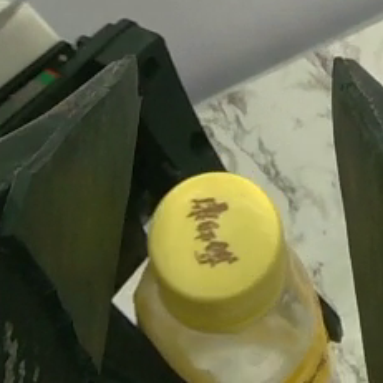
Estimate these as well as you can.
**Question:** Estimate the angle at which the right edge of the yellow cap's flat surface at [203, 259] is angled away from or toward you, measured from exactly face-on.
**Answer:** 12° toward.

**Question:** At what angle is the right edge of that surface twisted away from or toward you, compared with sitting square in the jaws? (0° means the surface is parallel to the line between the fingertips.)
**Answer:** 6° toward.

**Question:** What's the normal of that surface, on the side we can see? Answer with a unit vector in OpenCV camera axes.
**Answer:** [-0.22, -0.22, -0.95]

